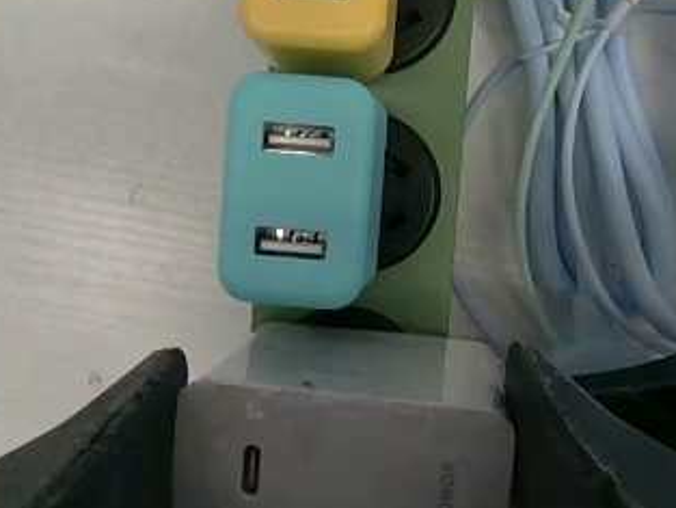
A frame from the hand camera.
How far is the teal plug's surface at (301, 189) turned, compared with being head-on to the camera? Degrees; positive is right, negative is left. -5
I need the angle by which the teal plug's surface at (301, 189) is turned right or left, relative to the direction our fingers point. Right by 1°
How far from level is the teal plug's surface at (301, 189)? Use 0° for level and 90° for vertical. 11°
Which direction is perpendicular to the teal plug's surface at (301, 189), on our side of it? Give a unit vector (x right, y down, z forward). x=-0.05, y=0.09, z=-1.00
